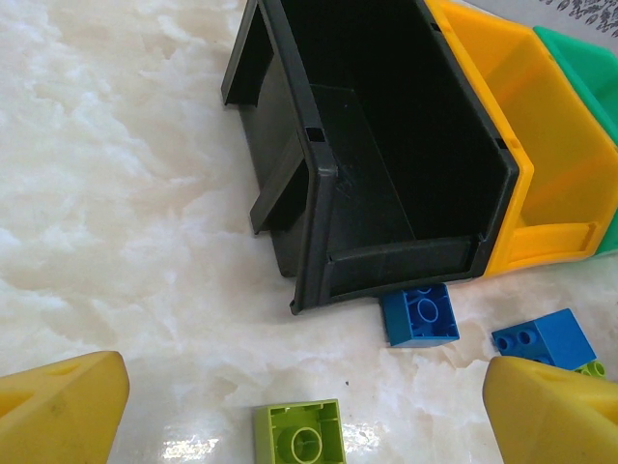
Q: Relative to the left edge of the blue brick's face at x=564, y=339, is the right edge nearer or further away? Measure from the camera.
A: further away
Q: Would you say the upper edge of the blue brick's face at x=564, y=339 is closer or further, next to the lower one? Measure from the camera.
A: further
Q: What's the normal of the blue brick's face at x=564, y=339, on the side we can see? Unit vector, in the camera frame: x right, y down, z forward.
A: [0.39, -0.44, -0.81]
